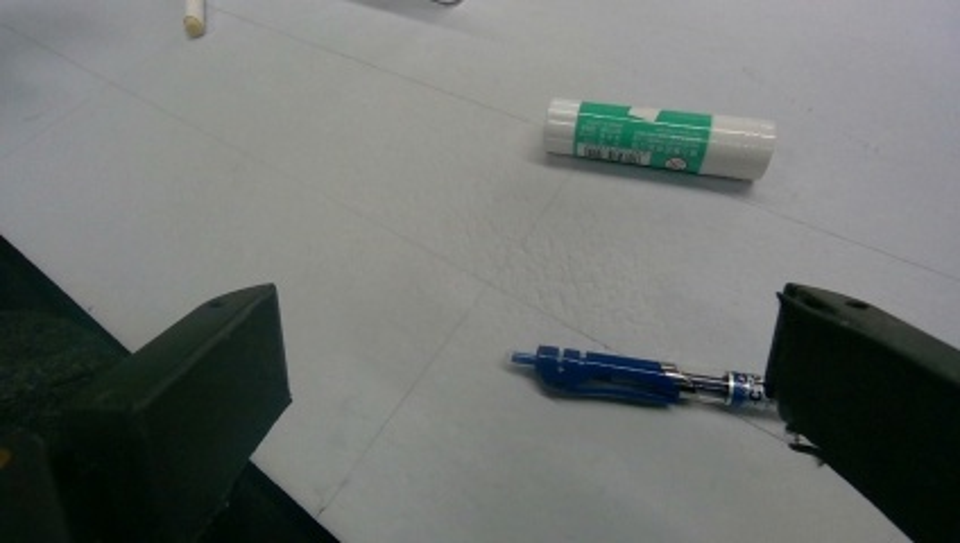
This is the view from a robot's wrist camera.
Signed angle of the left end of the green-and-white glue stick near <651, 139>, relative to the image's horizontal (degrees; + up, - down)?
7
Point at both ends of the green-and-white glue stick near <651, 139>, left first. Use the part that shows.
<543, 125> and <773, 154>
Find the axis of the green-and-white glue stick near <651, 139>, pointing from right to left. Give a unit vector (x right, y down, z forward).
x=-0.95, y=-0.20, z=0.26
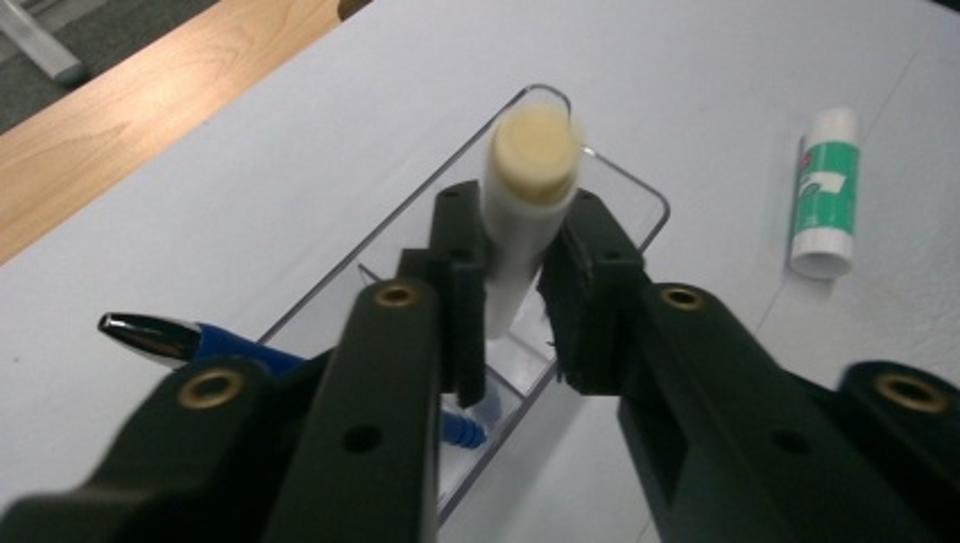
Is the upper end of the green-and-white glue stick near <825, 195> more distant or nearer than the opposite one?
More distant
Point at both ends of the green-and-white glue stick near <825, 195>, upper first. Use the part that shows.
<832, 109> and <817, 277>
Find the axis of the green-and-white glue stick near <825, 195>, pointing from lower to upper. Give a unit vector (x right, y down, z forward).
x=0.35, y=-0.85, z=0.39
